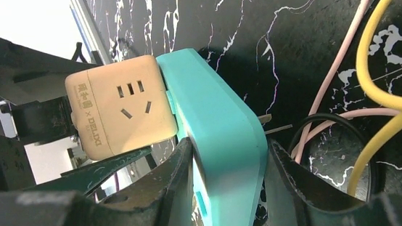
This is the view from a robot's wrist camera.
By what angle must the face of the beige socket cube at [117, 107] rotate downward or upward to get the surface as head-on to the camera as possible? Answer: Turn it downward by 5 degrees.
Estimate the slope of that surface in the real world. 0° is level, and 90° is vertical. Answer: 69 degrees.
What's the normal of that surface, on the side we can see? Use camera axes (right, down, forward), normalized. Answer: (0.09, -0.06, -0.99)
